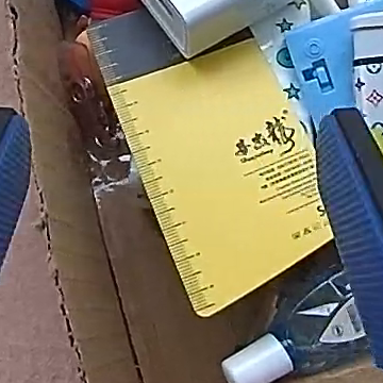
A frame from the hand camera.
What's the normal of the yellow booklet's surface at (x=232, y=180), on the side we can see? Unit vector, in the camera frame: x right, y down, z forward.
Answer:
(-0.01, -0.28, -0.96)
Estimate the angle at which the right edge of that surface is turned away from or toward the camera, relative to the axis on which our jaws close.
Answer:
toward the camera by 3 deg
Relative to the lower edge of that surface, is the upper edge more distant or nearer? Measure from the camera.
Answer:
more distant
